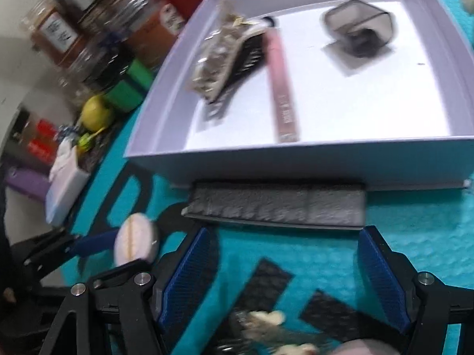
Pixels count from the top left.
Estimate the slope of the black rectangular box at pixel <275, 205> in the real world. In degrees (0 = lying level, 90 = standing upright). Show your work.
Ends: left <185, 200>; right <366, 206>
Axis, right to left (right, down, forward): (-0.86, 0.00, 0.52)
Up: (-0.49, -0.34, -0.81)
Result: 0 deg
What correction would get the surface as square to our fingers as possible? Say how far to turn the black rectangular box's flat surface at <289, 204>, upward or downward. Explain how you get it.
Normal (right, down, forward): (-0.49, -0.33, -0.81)
Fingers: (0.18, -0.32, 0.93)
Result: Turn it down by 39 deg
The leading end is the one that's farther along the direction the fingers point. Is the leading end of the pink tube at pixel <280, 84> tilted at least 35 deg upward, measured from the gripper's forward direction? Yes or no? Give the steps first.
Ends: upper <269, 27>; lower <290, 142>
Axis, lower to upper (right, down, forward): (-0.05, -0.91, 0.41)
Fingers: (0.18, -0.32, 0.93)
Result: Yes
